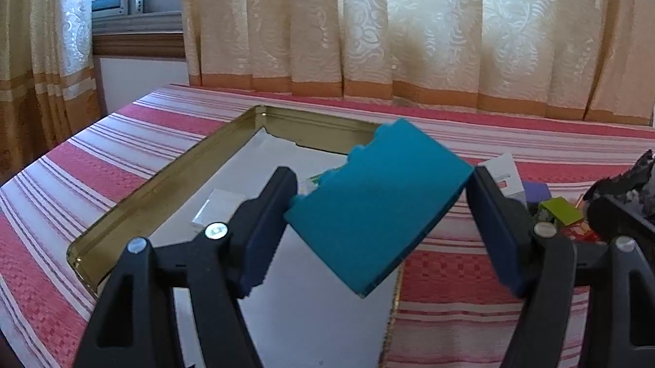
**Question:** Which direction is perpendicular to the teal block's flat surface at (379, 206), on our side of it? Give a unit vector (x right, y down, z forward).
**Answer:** x=-0.15, y=-0.43, z=-0.89

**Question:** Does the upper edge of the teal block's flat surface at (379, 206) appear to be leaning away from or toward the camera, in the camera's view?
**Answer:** away from the camera

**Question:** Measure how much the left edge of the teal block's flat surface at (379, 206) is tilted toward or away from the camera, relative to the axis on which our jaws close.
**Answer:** 1° away from the camera

